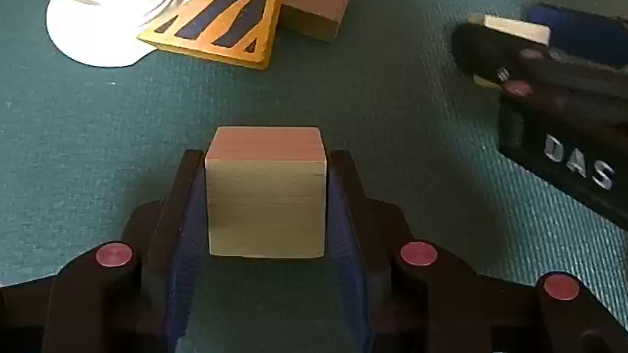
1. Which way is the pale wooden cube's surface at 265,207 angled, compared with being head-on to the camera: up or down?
down
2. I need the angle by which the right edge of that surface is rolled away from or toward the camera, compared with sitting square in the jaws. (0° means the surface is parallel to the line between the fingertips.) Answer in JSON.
{"direction": "toward", "degrees": 3}
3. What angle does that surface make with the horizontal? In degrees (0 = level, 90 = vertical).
51 degrees
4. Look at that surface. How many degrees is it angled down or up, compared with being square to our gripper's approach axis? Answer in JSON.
{"direction": "up", "degrees": 5}
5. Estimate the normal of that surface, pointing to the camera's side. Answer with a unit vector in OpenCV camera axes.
[0.05, 0.45, -0.89]
